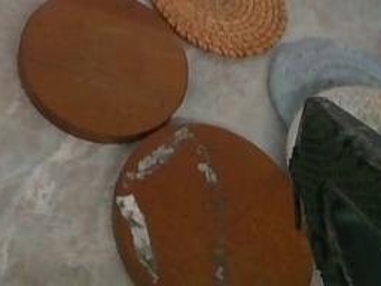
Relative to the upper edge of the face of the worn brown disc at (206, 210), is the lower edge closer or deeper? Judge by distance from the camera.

Closer

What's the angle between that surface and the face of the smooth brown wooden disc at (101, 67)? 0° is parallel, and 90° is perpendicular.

0°

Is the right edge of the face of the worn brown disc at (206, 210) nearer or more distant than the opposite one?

More distant

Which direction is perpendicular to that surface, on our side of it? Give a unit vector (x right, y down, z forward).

x=0.33, y=-0.43, z=-0.84

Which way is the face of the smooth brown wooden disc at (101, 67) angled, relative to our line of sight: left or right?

Right

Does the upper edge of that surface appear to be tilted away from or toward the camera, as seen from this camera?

Away

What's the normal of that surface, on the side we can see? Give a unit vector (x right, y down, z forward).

x=0.33, y=-0.43, z=-0.84

